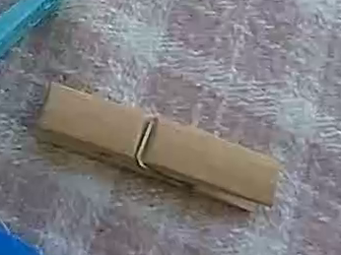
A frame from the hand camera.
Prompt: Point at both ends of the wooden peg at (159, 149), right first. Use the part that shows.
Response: (278, 193) and (39, 107)

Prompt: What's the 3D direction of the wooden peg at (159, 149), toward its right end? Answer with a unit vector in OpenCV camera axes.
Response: (0.93, 0.32, 0.20)

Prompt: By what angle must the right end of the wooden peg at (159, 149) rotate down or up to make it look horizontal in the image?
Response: Turn it 20° up.

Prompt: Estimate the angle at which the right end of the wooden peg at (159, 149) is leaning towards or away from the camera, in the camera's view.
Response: 12° away from the camera.

